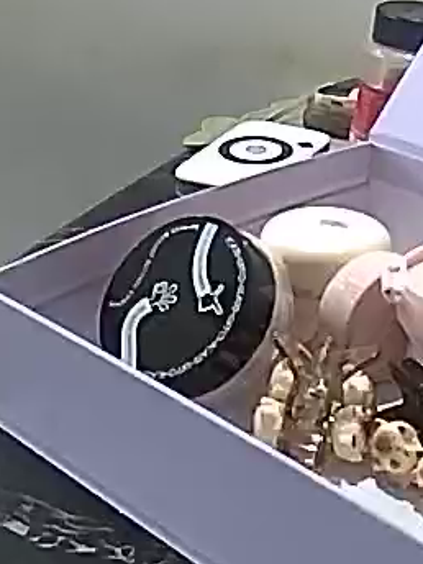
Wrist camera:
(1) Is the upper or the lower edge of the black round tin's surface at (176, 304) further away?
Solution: upper
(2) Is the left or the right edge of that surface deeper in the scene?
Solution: left
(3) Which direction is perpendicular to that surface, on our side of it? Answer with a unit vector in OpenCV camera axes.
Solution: (-0.56, -0.37, -0.74)
